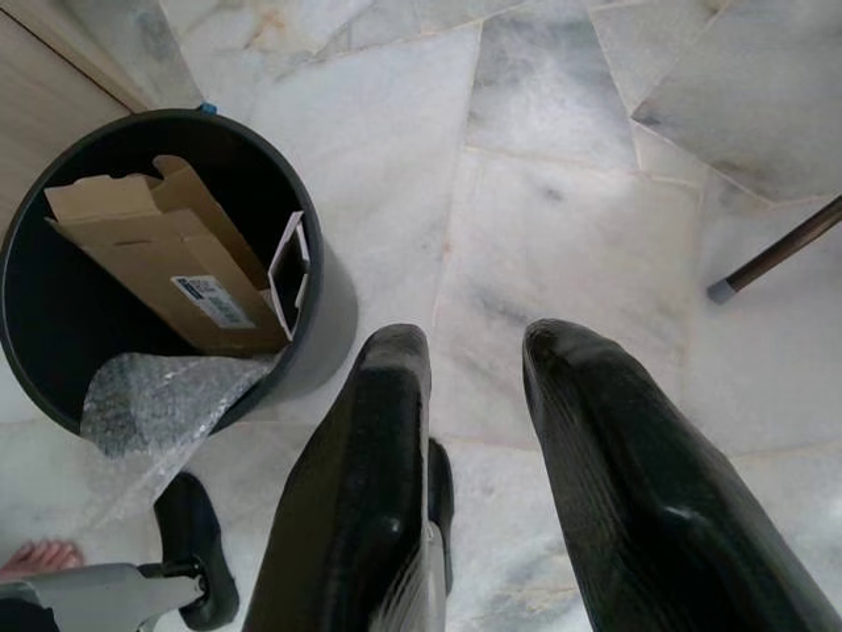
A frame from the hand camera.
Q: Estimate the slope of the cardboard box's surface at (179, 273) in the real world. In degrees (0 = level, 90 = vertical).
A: 60 degrees
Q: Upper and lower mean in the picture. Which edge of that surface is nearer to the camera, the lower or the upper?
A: the upper edge
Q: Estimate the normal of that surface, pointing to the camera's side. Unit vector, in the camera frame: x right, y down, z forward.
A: [-0.06, 0.80, -0.60]
